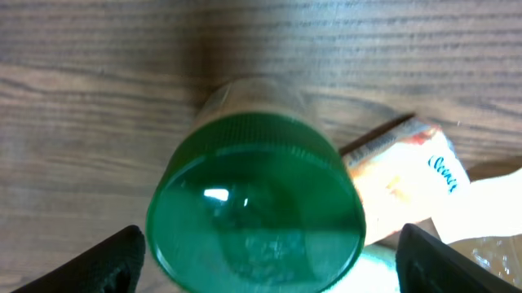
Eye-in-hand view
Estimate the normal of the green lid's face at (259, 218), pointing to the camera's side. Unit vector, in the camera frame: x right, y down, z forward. x=0.00, y=0.37, z=-0.93
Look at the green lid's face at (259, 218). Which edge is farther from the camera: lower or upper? Lower.
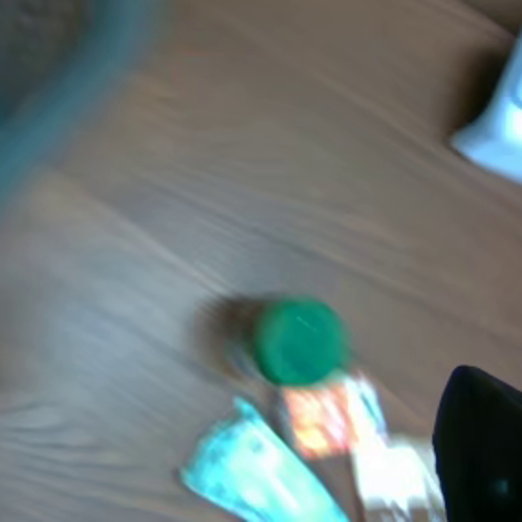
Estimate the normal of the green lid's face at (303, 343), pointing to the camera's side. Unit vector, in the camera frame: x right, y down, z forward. x=0.42, y=-0.05, z=-0.90
